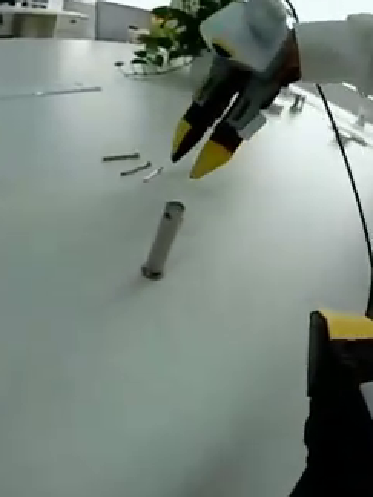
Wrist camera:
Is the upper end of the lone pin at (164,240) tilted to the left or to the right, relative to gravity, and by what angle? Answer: 1 degree to the left.
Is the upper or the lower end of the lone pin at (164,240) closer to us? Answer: The upper end.
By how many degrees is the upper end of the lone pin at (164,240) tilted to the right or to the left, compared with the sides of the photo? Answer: 20 degrees to the right.
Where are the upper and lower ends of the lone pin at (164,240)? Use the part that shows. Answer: (178,200) and (149,278)
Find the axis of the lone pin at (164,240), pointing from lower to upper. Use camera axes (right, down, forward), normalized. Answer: (0.31, -0.73, -0.62)
